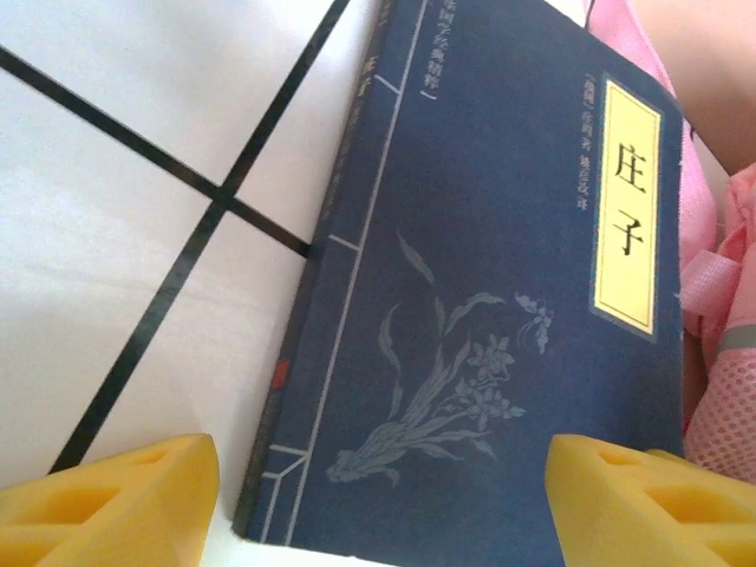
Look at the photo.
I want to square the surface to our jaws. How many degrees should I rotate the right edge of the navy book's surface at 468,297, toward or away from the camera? turn it toward the camera by 25 degrees
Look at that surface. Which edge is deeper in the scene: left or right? right
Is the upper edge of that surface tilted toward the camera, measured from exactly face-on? no
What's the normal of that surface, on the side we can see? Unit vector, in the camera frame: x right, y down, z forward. x=0.42, y=-0.22, z=-0.88
